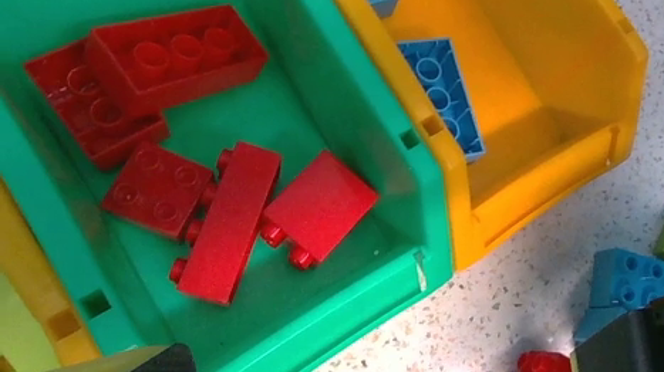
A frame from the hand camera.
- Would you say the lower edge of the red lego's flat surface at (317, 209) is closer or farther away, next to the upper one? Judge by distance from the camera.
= closer
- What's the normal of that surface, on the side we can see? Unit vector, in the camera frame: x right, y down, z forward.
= [0.10, -0.25, -0.96]
